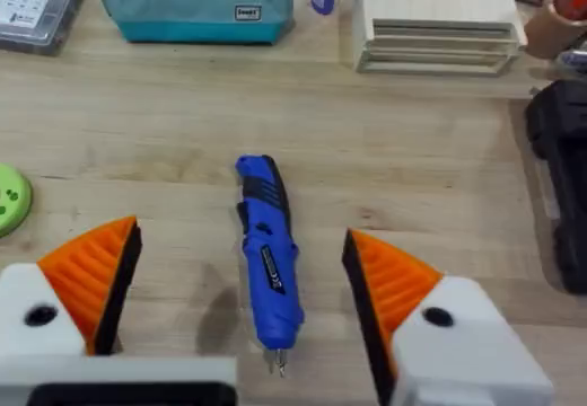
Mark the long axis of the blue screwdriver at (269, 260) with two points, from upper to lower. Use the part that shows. (259, 154) and (281, 376)
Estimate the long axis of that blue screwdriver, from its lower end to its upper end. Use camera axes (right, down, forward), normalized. [-0.12, -0.92, 0.38]
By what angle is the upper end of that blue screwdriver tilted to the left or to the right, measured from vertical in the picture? 6 deg left
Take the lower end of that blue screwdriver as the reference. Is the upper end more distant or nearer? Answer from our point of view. more distant
